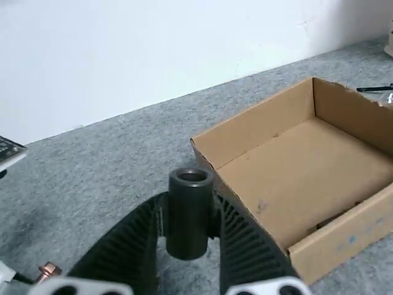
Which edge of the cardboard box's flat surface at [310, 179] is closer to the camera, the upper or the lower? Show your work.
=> Normal (right, down, forward): [-0.29, -0.75, -0.59]
Result: lower
